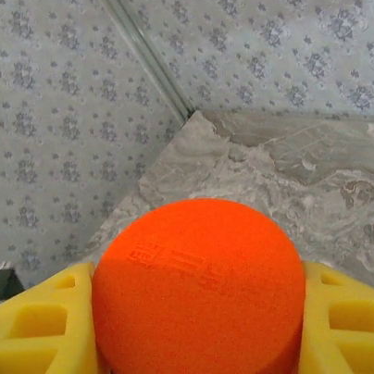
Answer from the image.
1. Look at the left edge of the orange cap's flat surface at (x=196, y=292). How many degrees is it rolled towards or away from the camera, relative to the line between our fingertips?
2 deg away from the camera
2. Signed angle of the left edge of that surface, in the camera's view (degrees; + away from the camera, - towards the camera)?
3
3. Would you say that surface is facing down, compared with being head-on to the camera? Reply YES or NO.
NO
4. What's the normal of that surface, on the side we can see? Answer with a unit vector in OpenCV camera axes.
(-0.07, -0.67, -0.74)
